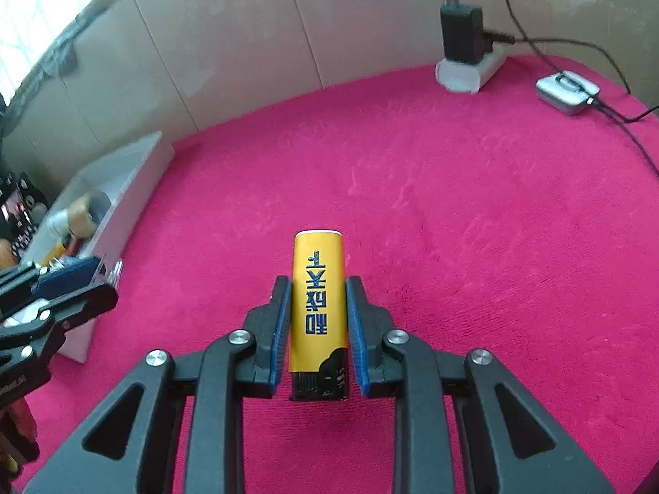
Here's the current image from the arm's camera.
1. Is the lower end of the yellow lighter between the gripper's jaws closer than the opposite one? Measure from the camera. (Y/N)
Y
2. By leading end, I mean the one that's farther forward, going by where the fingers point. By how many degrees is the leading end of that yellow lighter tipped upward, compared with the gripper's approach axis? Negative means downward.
39
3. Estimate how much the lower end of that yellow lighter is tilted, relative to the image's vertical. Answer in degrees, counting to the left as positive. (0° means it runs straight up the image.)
-1
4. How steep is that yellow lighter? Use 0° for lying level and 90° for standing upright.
7 deg
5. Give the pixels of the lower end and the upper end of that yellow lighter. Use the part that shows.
[318, 400] and [316, 230]
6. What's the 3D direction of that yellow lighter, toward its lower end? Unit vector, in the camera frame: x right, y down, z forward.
(0.03, 0.88, -0.47)
